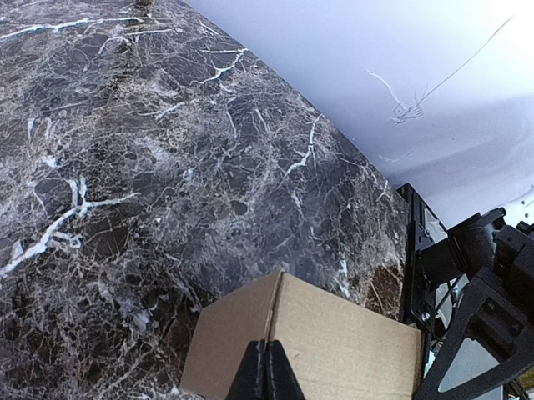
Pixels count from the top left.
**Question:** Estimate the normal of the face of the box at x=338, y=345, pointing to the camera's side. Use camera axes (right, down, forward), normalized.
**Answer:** [0.57, -0.49, -0.66]

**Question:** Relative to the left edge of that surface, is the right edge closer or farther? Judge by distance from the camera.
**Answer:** Farther.

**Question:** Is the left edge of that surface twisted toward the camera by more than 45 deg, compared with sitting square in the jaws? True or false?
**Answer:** False.

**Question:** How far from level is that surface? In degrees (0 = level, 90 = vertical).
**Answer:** 2 deg.

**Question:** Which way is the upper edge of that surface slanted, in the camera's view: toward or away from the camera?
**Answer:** Away.

